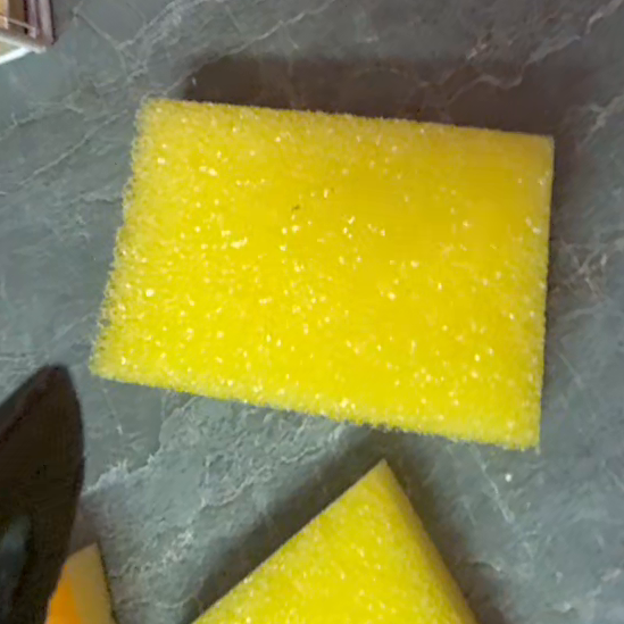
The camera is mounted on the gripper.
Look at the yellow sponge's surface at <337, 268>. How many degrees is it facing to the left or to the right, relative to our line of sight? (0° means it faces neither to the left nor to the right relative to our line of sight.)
Left by 15°
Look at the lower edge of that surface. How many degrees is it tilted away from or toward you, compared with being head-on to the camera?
Away by 2°
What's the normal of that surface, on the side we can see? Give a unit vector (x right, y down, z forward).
x=-0.28, y=0.08, z=-0.96
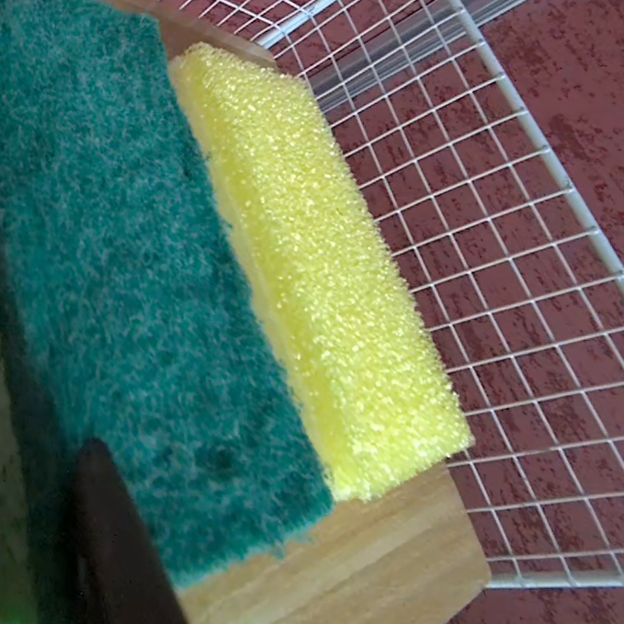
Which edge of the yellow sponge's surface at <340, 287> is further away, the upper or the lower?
Upper
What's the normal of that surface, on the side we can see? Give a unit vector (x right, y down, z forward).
x=0.83, y=-0.33, z=-0.45
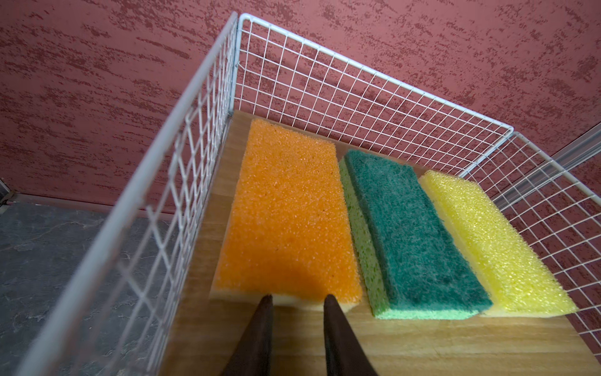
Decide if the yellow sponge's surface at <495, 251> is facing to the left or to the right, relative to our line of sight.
Right
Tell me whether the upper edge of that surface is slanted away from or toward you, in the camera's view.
Away
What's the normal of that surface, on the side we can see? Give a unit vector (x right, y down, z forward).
x=0.33, y=-0.64, z=-0.69
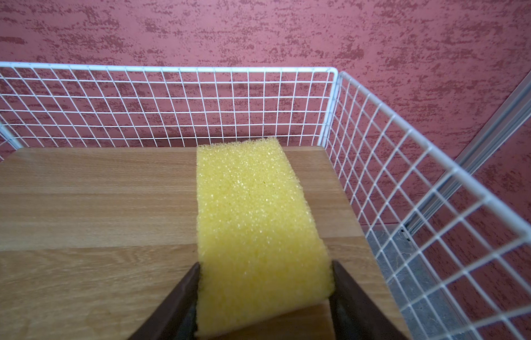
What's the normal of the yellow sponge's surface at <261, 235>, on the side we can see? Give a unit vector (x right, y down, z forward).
x=0.00, y=-0.66, z=-0.76
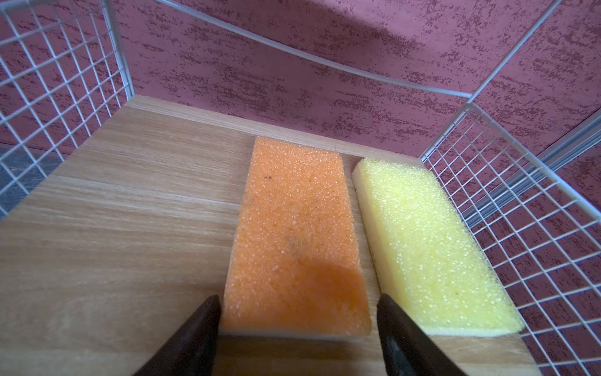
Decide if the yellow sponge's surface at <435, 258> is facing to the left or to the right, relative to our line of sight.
Right
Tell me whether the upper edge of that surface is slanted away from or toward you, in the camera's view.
Away
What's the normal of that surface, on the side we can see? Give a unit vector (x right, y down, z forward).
x=0.20, y=-0.64, z=-0.74
